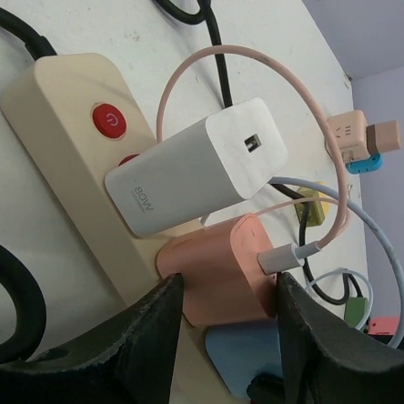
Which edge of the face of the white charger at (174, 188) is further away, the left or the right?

Left.

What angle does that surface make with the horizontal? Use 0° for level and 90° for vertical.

90°.

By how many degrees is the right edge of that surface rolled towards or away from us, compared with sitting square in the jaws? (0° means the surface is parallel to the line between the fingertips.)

Towards by 25°.

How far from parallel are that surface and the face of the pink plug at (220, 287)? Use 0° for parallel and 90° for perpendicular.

3°.

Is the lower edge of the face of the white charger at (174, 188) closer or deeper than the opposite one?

Deeper.

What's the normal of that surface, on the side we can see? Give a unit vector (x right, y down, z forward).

[-0.51, 0.40, -0.76]

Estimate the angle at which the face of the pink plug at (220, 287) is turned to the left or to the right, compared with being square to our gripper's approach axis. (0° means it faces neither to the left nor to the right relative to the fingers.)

Left by 26°.

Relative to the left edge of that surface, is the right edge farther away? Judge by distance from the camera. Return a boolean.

False

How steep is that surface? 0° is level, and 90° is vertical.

88°.

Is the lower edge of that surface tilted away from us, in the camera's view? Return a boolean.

True

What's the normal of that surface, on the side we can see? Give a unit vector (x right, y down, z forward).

[-0.50, 0.36, -0.79]

